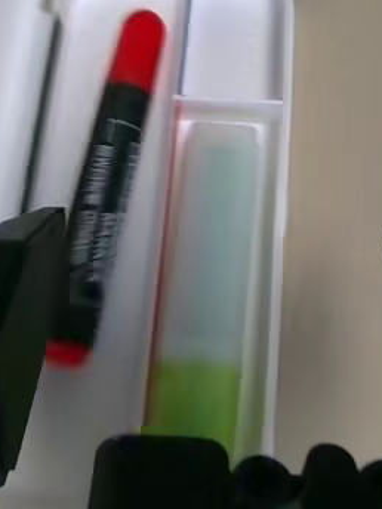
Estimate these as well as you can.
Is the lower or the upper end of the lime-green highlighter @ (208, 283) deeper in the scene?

upper

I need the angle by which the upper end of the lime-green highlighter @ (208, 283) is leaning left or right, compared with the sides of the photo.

5 degrees right

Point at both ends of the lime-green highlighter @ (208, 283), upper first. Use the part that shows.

(223, 123) and (192, 451)

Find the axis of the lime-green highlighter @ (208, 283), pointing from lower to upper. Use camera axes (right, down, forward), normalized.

[0.10, -0.94, 0.33]

